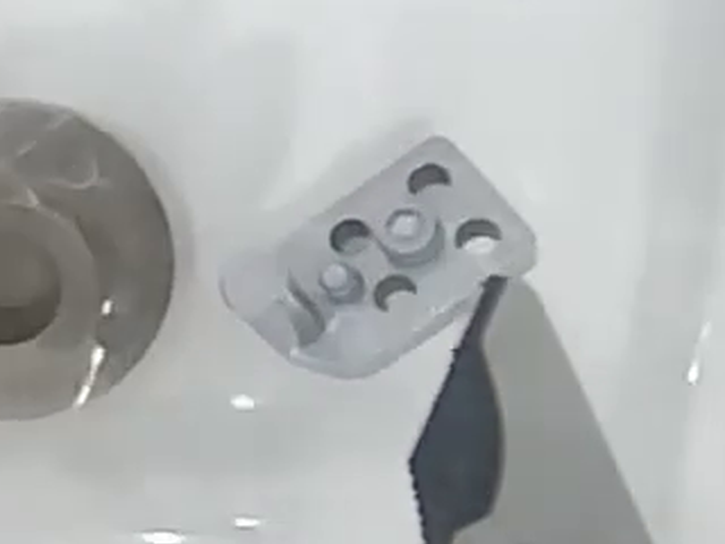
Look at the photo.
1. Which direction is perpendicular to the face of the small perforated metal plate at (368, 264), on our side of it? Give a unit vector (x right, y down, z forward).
(0.23, 0.28, -0.93)
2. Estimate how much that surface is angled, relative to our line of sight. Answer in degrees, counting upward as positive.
-17
